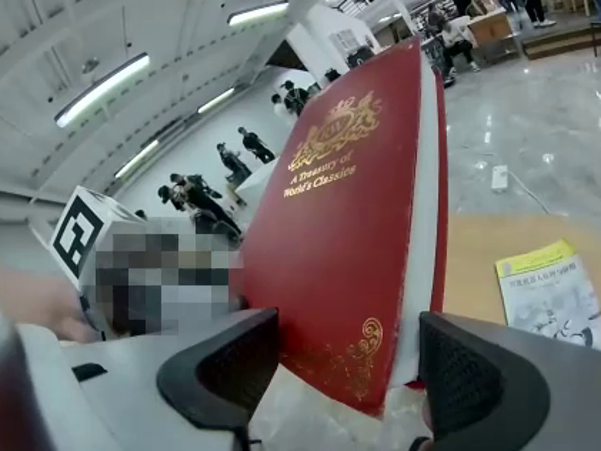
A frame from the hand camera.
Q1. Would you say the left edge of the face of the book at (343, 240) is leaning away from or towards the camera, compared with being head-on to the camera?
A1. away from the camera

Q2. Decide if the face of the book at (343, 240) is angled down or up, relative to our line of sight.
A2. up

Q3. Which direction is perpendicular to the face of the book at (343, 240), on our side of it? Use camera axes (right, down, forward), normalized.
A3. (-0.73, -0.38, -0.57)

